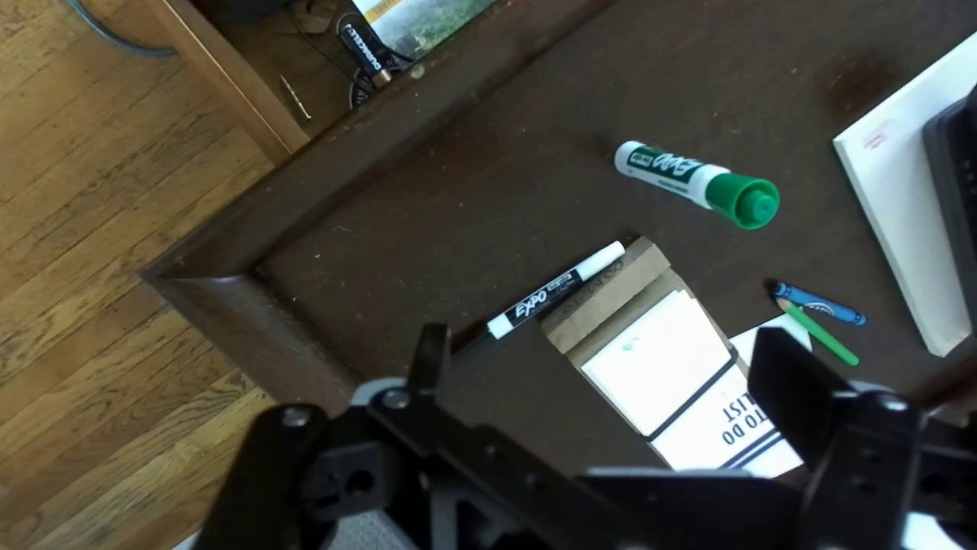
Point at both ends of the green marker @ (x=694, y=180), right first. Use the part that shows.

(x=777, y=212) and (x=616, y=150)

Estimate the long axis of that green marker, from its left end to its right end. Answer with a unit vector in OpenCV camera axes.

(0.19, 0.36, -0.91)

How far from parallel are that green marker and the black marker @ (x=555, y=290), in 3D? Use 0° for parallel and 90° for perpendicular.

88°.

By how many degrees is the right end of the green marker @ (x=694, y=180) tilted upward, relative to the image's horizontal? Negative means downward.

-21

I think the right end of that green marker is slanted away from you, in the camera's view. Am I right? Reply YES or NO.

NO

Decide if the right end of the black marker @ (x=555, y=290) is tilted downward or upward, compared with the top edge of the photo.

Up.

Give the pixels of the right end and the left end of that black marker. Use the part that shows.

(x=623, y=245) and (x=488, y=334)

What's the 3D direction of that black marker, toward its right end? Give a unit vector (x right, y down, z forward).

(0.83, -0.55, -0.07)

